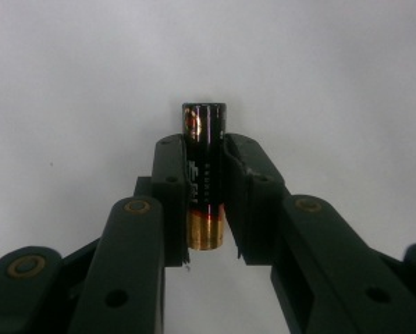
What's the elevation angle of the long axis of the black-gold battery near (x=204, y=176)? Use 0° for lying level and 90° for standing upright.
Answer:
3°
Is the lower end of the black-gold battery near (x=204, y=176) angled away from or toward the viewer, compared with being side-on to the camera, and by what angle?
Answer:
away by 16°
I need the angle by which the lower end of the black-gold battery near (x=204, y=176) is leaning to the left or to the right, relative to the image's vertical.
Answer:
right by 2°
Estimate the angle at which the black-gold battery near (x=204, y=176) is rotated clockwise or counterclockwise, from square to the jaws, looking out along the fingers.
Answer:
CCW by 3°
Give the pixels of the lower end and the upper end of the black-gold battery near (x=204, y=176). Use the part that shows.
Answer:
(x=206, y=249) and (x=202, y=103)
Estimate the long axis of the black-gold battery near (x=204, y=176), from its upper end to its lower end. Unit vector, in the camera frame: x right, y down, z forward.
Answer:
x=0.03, y=0.97, z=0.24
